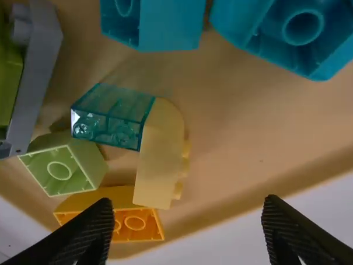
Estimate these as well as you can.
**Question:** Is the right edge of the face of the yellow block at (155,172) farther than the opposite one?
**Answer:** No

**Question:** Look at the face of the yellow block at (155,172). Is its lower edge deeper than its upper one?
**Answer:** Yes

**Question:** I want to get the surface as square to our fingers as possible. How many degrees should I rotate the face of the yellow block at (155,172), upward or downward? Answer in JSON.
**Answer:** {"turn": "up", "degrees": 2}

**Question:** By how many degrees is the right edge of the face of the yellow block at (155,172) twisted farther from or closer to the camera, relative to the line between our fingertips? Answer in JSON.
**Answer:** {"direction": "closer", "degrees": 2}

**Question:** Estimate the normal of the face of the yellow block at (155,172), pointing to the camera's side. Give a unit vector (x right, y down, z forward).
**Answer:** (-0.08, 0.49, -0.87)

